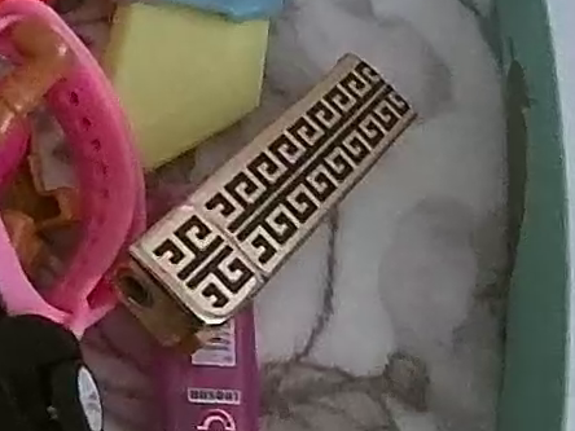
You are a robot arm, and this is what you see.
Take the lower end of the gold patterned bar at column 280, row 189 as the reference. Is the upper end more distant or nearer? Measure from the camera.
more distant
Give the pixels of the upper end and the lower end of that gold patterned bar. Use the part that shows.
column 388, row 76 and column 169, row 302
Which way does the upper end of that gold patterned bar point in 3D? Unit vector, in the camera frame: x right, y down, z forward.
x=0.52, y=-0.55, z=0.65
